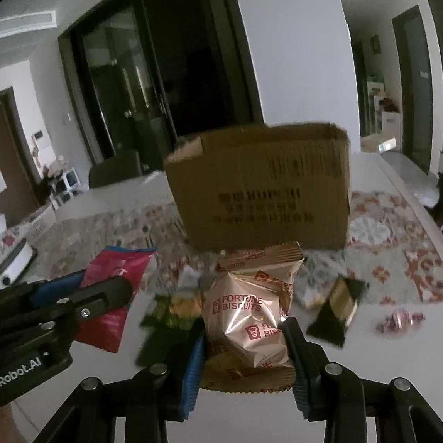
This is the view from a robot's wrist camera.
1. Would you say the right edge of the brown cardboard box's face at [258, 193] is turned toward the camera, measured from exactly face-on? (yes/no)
Yes
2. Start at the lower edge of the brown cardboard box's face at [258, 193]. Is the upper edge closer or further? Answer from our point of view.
Closer
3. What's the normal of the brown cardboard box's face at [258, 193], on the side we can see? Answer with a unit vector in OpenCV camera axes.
(-0.27, 0.55, -0.79)
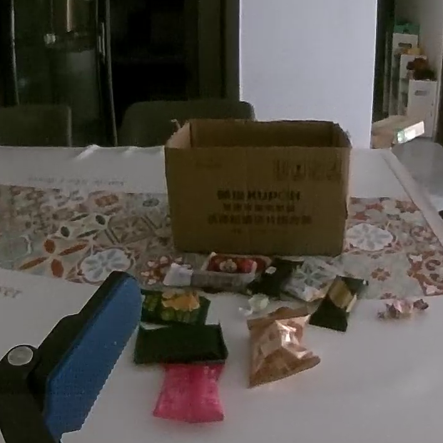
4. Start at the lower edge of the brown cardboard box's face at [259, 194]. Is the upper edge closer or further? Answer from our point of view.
Closer
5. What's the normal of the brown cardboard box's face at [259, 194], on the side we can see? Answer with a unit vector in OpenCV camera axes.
(-0.15, 0.48, -0.86)
